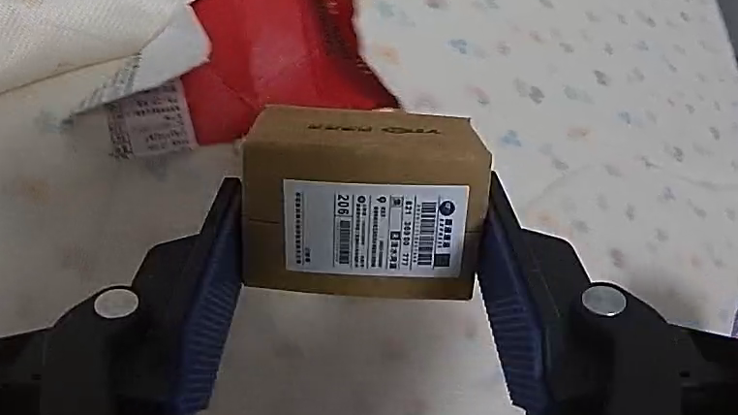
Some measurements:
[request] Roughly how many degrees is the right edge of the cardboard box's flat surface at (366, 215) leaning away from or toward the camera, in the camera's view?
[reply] 1° away
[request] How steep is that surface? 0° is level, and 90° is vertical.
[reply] 49°
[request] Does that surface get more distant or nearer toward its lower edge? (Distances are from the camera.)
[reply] more distant
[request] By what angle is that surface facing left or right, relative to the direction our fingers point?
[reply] 1° left
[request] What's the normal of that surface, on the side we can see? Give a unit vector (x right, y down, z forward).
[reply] [0.02, 0.39, -0.92]
